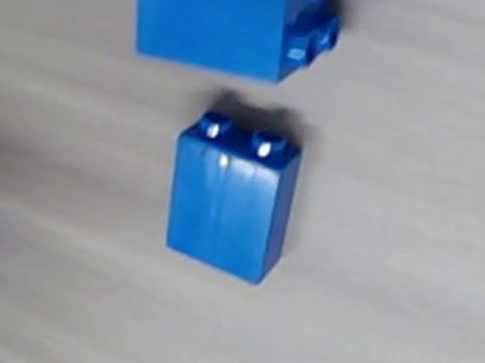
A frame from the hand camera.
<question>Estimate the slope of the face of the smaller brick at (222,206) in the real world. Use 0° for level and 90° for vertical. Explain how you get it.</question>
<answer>Normal (right, down, forward): (-0.44, 0.38, -0.82)
Up: (-0.44, 0.38, -0.81)
Result: 0 deg</answer>
